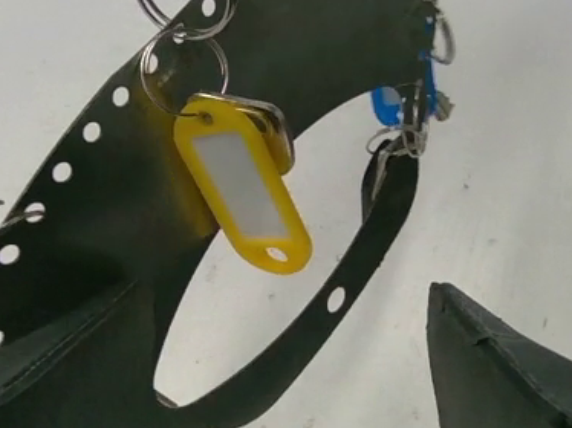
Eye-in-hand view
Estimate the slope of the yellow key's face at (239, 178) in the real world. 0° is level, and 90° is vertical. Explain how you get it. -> Normal (right, down, forward): [-0.33, 0.52, -0.79]
Up: [-0.25, -0.62, -0.75]
Result: 69°
